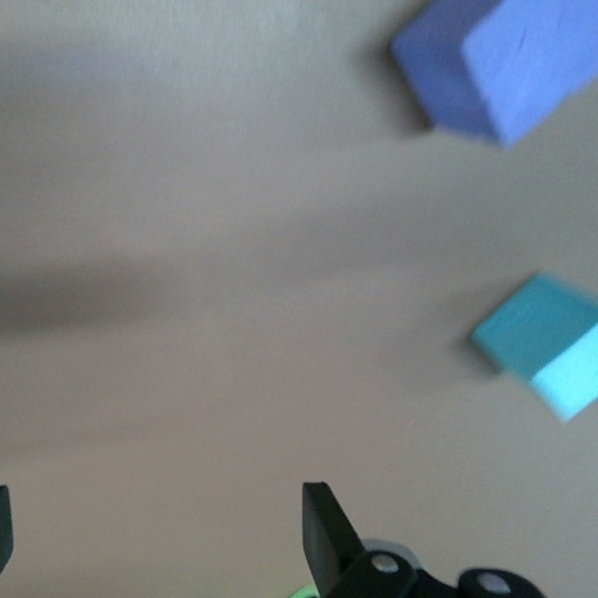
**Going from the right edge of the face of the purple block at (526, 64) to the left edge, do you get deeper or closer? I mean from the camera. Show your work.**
Normal (right, down, forward): x=0.33, y=0.44, z=-0.83
Result: closer

